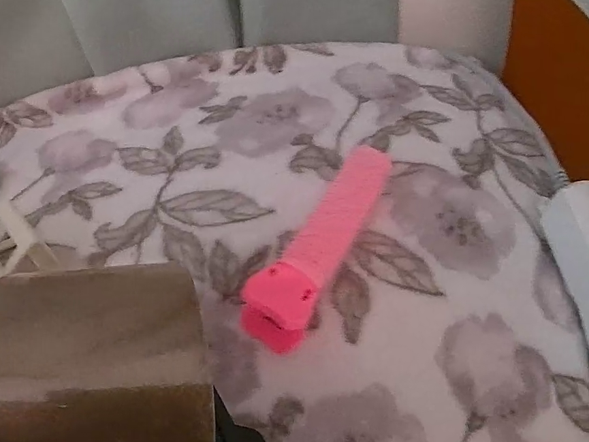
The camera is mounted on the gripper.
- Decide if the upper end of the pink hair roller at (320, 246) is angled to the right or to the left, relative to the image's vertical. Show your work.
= Ends: upper (378, 149); lower (254, 339)
Result: right
